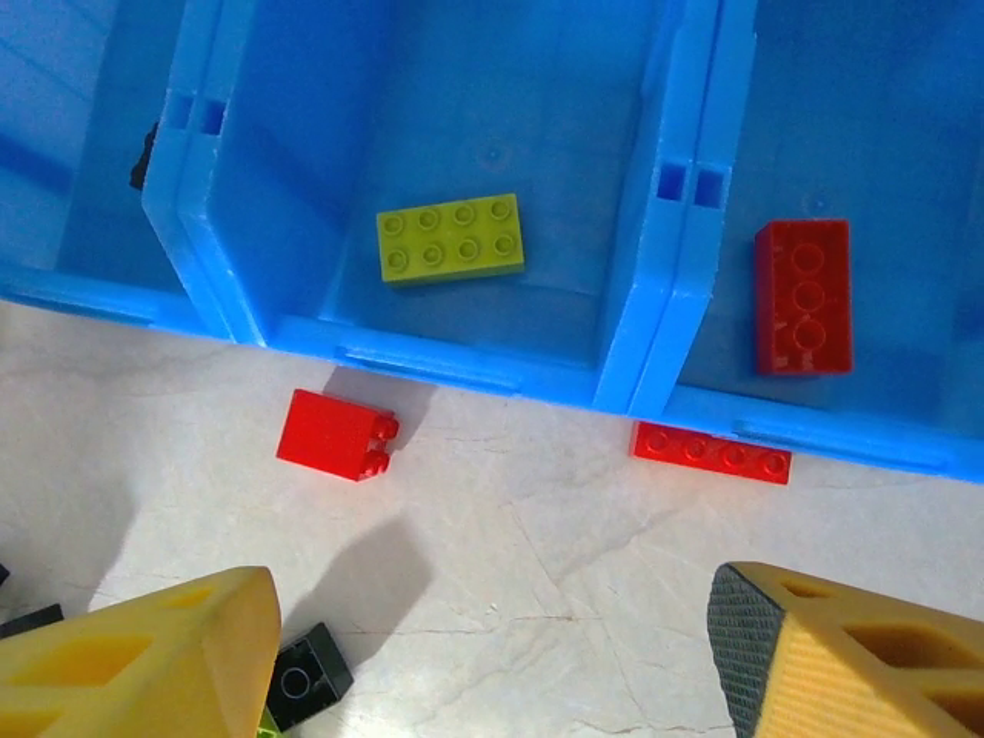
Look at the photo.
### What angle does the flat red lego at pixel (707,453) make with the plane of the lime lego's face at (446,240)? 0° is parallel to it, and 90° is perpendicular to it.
0°.

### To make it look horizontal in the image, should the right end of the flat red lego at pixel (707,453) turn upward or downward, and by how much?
Turn it 11° up.

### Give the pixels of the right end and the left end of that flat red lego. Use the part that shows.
(789,469) and (631,438)

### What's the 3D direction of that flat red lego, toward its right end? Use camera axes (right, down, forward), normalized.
(0.98, 0.19, -0.10)

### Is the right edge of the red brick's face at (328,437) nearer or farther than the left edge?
Nearer.

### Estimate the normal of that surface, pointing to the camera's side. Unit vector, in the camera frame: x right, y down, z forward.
(-0.09, -0.08, -0.99)

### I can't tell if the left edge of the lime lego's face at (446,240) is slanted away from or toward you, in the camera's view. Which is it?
Away.

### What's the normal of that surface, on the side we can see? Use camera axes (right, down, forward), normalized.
(-0.09, -0.05, -0.99)

